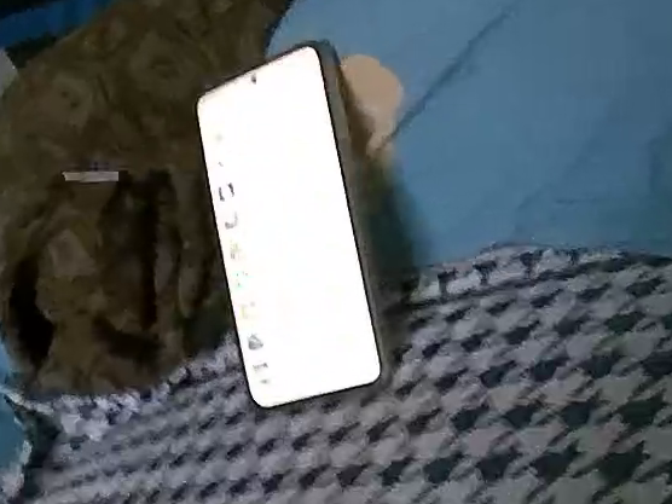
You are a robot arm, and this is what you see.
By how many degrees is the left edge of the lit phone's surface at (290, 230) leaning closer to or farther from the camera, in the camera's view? Farther from the camera by 36°.
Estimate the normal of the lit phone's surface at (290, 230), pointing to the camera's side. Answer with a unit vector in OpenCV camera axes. (-0.55, -0.01, -0.83)
